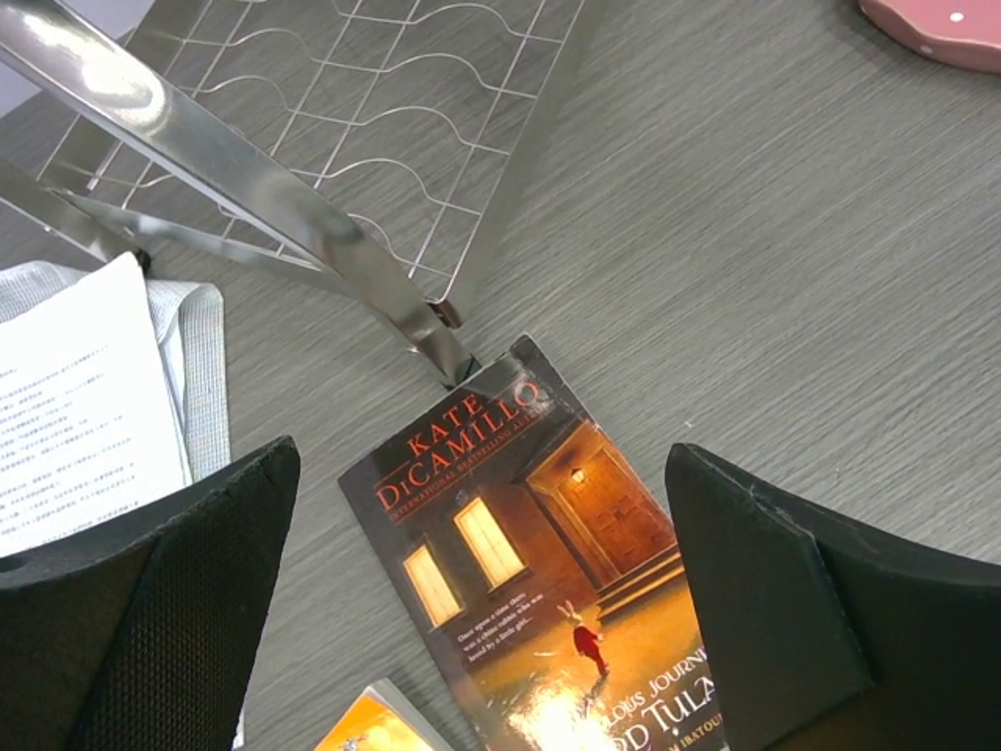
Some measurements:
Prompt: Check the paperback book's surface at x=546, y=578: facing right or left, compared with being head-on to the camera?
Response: left

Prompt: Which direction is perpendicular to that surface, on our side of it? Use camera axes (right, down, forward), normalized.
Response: [-0.28, -0.28, -0.92]

